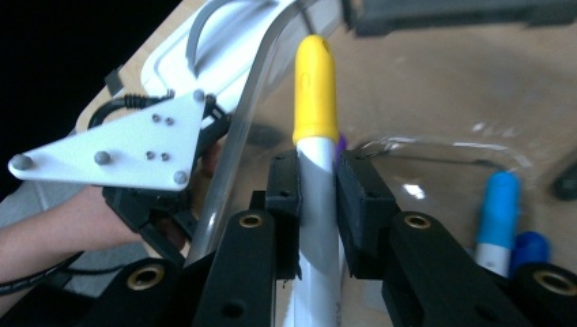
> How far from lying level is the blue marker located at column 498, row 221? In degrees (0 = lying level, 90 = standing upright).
1°
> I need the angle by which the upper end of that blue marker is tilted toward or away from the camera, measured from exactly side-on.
away from the camera by 14°
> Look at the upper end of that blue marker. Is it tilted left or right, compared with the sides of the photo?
right
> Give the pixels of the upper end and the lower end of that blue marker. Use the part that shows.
column 507, row 173 and column 490, row 271
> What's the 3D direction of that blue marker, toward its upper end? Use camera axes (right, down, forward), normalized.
[0.34, -0.91, 0.24]
